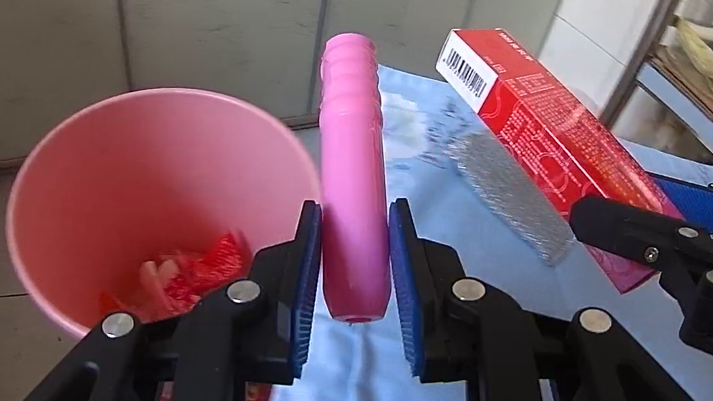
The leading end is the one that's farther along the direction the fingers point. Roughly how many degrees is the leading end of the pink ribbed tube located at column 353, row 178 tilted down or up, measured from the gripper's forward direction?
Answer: 39 deg up
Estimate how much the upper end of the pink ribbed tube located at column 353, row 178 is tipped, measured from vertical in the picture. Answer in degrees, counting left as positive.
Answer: 2
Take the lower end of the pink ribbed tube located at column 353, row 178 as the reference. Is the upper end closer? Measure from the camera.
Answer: no
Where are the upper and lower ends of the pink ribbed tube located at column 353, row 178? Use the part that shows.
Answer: column 347, row 33 and column 358, row 323
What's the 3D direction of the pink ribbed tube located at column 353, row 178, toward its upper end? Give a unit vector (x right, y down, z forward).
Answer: (-0.04, -0.92, 0.39)
